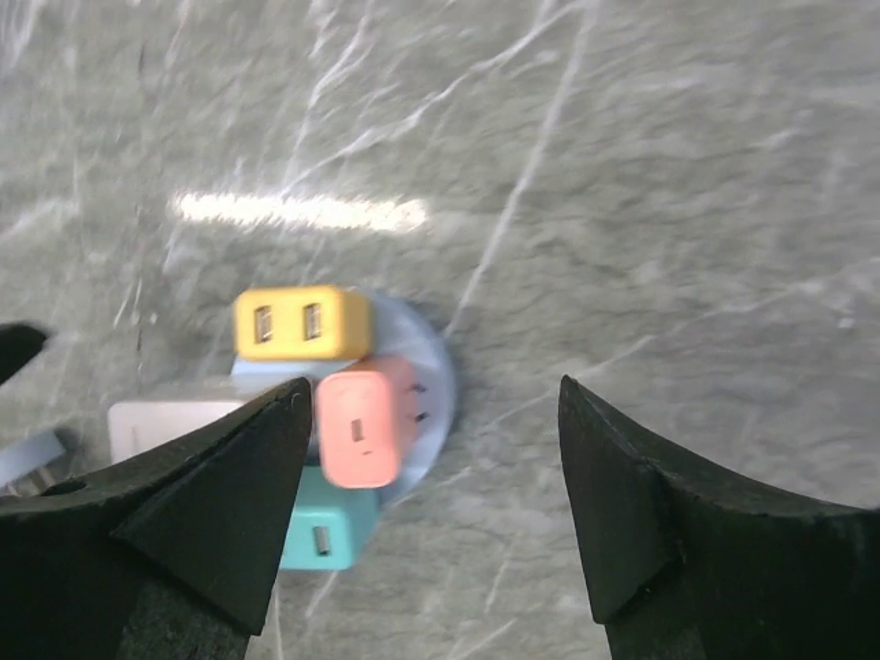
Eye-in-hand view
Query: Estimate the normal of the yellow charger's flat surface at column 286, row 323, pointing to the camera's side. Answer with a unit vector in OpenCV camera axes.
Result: (-0.12, 0.00, -0.99)
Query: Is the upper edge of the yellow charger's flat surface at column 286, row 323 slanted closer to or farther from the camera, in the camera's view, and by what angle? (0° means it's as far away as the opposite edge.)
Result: 1 degree farther from the camera.
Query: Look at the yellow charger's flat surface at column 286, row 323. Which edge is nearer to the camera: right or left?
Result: The right edge.
